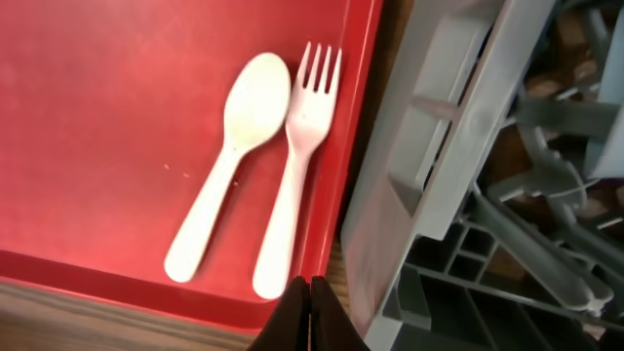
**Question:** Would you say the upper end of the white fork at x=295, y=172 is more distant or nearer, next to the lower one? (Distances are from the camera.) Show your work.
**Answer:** Ends: upper x=328, y=46; lower x=263, y=297
Axis, lower to upper (right, down, forward): x=0.26, y=-0.92, z=-0.29
Result: Nearer

